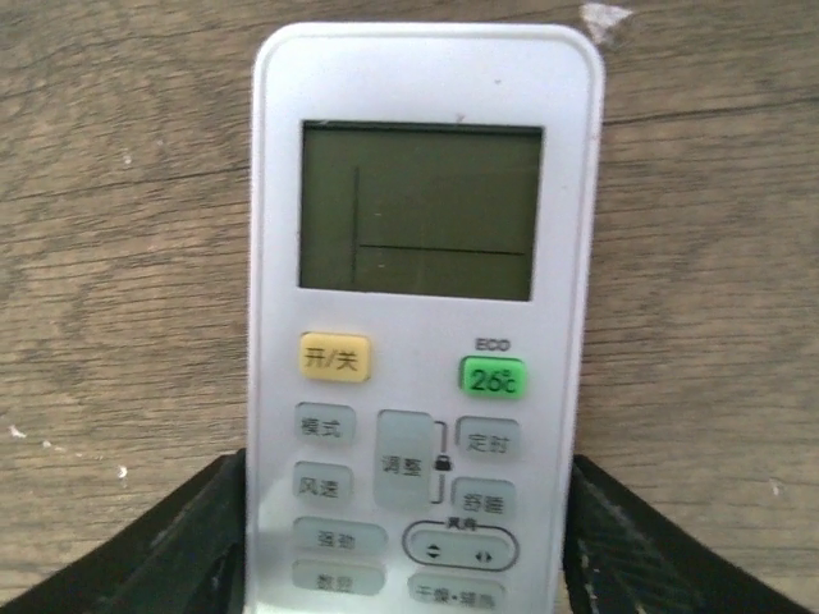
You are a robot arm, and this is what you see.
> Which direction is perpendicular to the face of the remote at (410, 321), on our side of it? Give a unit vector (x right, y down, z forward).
[-0.09, 0.09, -0.99]
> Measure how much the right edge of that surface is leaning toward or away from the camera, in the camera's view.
5 deg toward
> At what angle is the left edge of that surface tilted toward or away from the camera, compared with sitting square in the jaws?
5 deg away
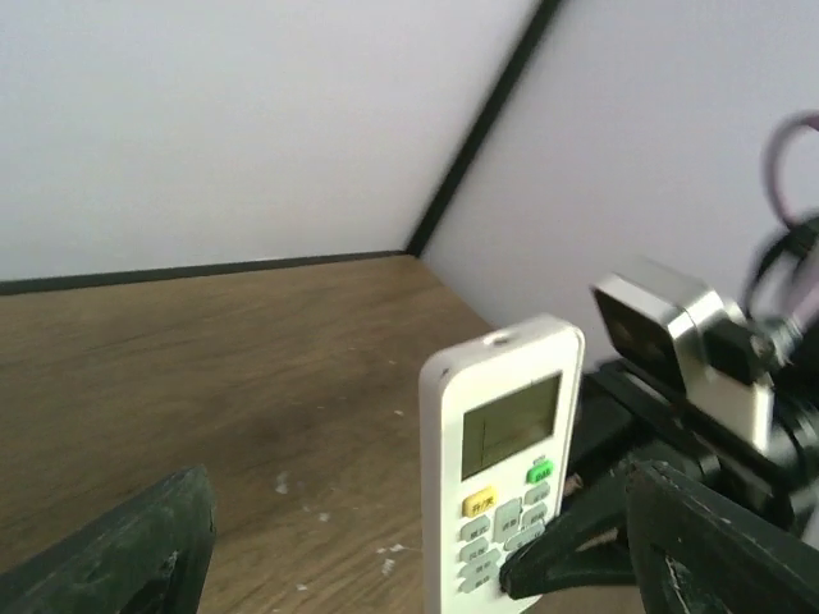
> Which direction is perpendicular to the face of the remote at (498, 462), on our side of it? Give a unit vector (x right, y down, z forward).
[0.51, 0.36, -0.79]
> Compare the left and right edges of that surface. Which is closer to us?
Left
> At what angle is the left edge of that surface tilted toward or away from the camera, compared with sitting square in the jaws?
31 deg toward
